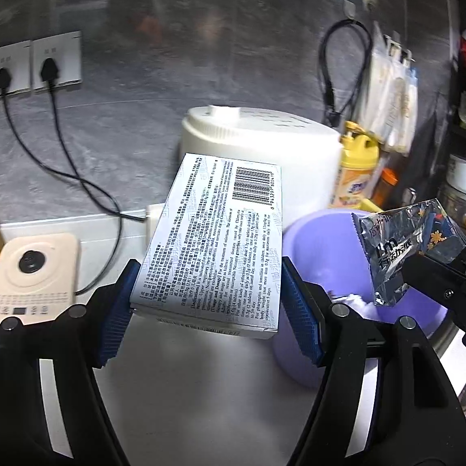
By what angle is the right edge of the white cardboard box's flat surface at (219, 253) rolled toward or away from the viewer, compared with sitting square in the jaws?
0 degrees

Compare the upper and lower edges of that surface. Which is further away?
the upper edge

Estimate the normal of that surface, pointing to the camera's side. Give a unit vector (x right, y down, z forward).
(0.10, -0.58, -0.81)

